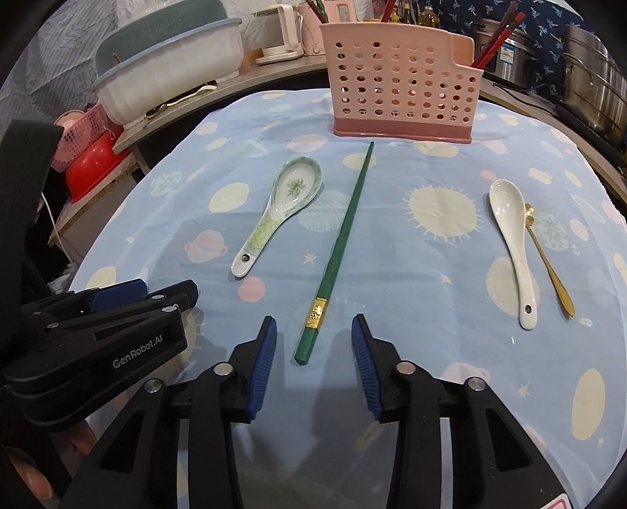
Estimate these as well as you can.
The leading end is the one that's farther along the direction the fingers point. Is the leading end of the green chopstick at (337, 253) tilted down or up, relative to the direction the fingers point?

up

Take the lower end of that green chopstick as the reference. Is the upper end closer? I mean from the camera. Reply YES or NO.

NO

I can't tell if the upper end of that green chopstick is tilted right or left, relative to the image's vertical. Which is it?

right

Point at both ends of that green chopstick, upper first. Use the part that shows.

(372, 142) and (298, 364)

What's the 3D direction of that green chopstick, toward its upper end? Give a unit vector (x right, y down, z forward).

x=0.31, y=-0.77, z=0.56

